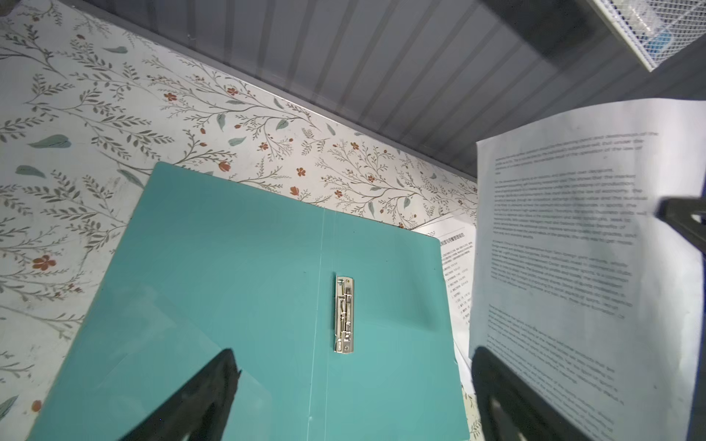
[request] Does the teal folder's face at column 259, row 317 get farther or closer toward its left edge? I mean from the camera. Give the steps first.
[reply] Normal (right, down, forward): [0.46, -0.42, -0.78]
Result: closer
